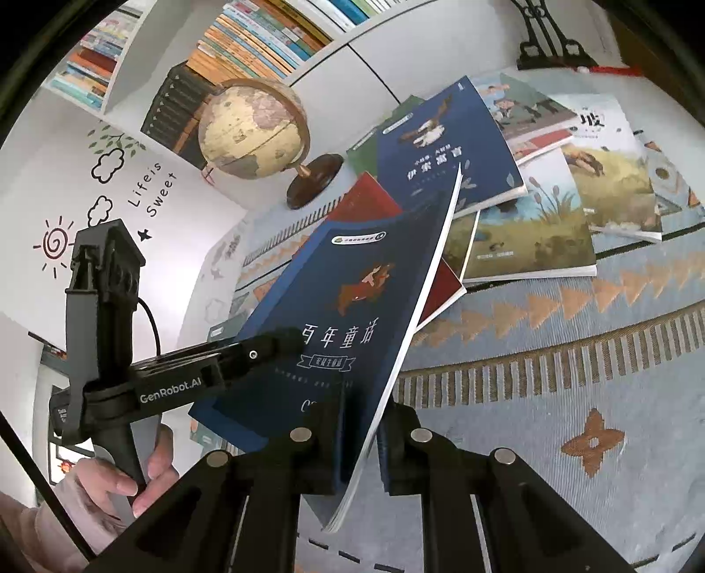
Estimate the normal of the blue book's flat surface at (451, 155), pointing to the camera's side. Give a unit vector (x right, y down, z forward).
x=-0.73, y=-0.34, z=-0.59
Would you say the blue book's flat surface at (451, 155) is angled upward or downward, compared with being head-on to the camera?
up
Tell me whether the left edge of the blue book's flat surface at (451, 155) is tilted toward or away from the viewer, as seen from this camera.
away
